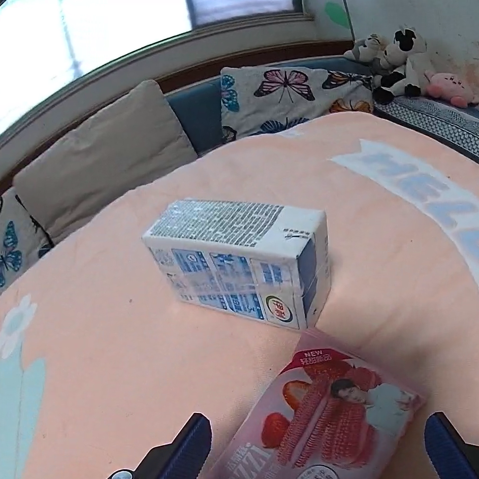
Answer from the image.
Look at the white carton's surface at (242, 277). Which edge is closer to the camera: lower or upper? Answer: The upper edge
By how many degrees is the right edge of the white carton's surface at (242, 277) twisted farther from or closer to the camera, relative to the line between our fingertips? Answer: Closer to the camera by 20 degrees
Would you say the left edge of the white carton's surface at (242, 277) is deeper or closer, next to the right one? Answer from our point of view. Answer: Deeper
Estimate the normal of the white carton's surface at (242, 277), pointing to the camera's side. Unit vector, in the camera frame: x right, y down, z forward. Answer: [-0.49, 0.61, -0.63]
